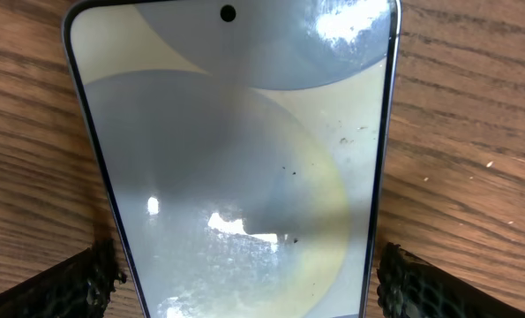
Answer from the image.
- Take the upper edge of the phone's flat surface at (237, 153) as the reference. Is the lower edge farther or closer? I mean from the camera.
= Farther.
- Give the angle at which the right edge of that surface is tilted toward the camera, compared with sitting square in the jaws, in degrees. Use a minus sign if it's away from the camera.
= -2
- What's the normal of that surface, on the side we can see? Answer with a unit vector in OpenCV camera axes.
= (0.08, 0.40, -0.91)
